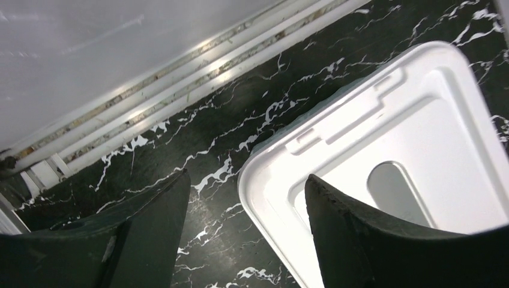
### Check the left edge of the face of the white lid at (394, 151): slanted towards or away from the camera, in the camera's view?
Towards

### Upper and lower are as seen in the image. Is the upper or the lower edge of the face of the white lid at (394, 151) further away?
Lower

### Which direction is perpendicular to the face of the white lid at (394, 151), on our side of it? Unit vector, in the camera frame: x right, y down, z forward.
(0.13, 0.14, -0.98)

